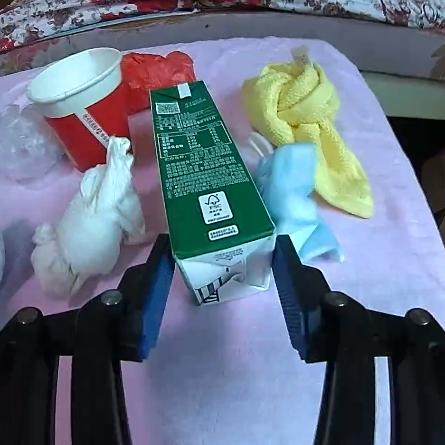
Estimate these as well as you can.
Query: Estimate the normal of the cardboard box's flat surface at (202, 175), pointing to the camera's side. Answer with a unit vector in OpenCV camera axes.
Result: x=-0.08, y=-0.59, z=-0.80
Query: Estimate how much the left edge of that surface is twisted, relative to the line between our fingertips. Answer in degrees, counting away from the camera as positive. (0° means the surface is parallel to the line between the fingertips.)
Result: 5
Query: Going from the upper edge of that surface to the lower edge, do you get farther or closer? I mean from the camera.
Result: closer
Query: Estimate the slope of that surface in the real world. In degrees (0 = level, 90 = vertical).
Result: 2°
